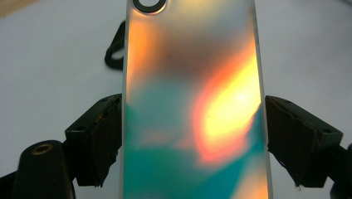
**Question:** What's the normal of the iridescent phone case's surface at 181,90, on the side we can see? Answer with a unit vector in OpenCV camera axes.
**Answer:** [0.02, -0.17, -0.98]

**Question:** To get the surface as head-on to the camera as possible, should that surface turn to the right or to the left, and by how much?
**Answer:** turn it to the left by 3°

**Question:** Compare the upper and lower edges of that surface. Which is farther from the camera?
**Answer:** the upper edge

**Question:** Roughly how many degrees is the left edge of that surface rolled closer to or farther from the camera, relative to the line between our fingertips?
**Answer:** closer to the camera by 1°

